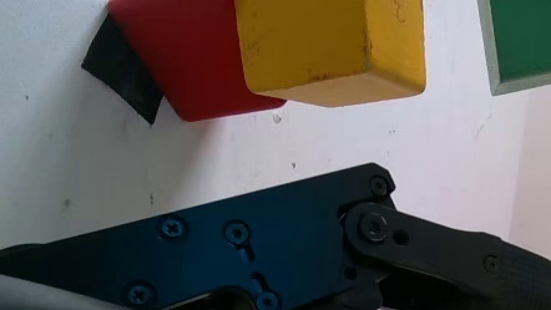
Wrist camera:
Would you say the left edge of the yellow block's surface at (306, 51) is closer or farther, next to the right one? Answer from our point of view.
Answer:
farther
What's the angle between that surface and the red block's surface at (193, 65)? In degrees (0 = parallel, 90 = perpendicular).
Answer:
36 degrees
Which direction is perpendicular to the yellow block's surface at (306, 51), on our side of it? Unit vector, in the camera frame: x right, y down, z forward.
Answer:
[-0.57, -0.01, -0.82]
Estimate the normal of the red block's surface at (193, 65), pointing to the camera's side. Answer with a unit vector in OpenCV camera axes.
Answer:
[-0.41, 0.58, -0.70]
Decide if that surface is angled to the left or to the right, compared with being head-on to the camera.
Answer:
left
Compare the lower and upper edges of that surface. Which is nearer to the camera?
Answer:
upper
